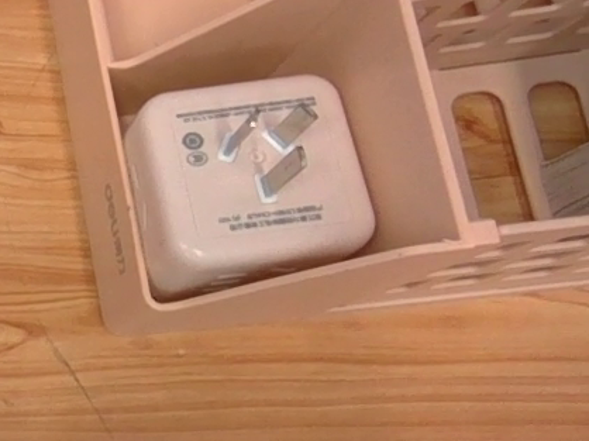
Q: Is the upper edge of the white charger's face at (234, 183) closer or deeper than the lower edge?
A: deeper
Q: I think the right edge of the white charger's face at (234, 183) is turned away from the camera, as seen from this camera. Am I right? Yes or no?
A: yes
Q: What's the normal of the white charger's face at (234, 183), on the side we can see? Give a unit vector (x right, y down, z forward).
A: [0.39, -0.34, -0.85]
